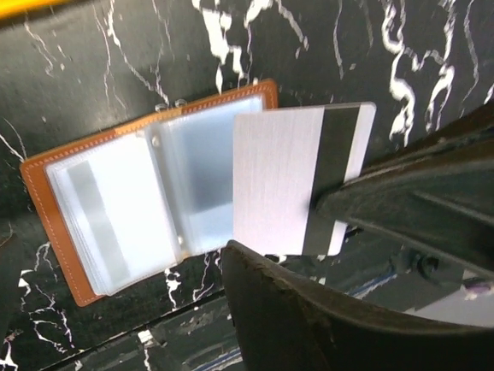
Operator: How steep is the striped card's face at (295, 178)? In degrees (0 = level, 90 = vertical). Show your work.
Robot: Normal (right, down, forward): [0.03, 0.46, -0.89]
Up: [0.57, 0.30, -0.76]
Result: 34 degrees
